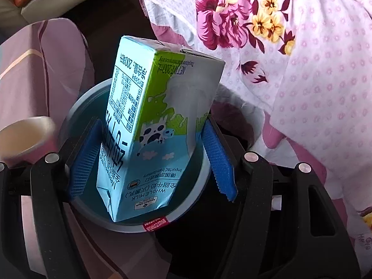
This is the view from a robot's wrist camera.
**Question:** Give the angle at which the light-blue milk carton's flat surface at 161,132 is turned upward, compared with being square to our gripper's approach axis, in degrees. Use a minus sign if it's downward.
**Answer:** -2

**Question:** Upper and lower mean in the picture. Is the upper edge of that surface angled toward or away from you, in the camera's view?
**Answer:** Toward me.

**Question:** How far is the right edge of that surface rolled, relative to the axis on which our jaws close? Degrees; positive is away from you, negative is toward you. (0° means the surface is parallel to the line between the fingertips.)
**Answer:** 23

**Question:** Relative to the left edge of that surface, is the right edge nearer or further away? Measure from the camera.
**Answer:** Further away.

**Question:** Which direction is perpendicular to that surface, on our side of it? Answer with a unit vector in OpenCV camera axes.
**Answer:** (0.52, 0.54, -0.66)

